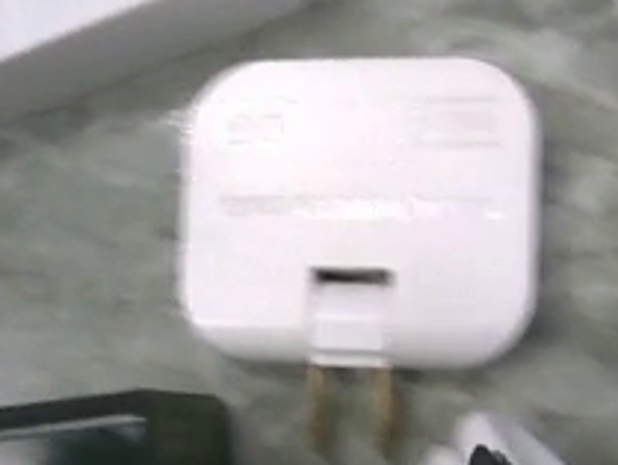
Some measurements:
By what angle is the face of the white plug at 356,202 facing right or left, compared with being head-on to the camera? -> Left by 6°.
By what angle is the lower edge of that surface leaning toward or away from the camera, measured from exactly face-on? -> Toward the camera by 9°.
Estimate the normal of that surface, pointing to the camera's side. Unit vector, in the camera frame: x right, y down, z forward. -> (-0.15, -0.13, -0.98)
